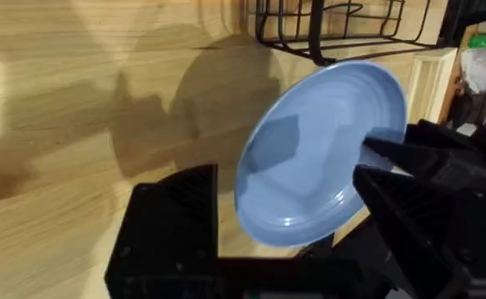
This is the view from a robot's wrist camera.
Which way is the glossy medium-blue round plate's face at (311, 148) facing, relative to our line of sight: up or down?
down
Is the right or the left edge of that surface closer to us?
the left edge
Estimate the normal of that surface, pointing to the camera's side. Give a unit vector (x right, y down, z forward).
[0.39, 0.47, -0.79]
